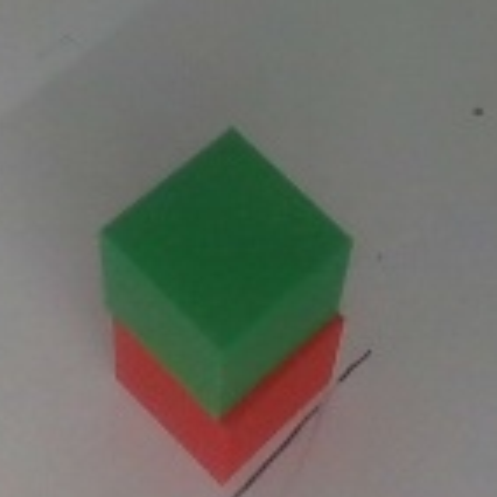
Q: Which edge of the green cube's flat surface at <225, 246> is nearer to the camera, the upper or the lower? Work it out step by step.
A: Normal (right, down, forward): x=0.03, y=-0.33, z=-0.94
Result: The lower edge.
